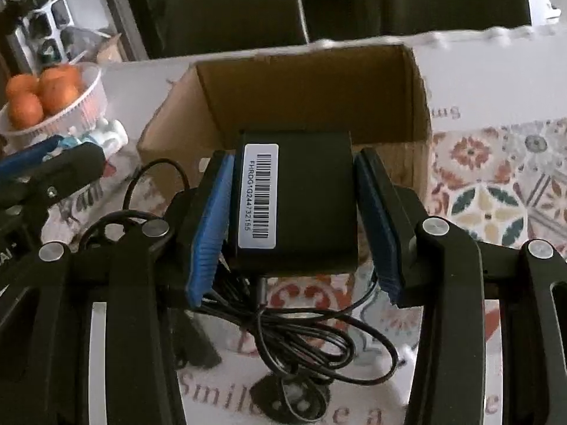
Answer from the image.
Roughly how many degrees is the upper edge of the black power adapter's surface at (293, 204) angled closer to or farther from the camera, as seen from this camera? 16 degrees farther.
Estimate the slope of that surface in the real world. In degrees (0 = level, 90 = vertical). 25 degrees.
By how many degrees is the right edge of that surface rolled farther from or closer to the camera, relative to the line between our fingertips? 2 degrees closer.
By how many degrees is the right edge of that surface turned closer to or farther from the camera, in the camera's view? 2 degrees closer.
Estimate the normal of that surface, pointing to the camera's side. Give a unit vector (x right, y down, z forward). x=-0.05, y=-0.26, z=-0.97
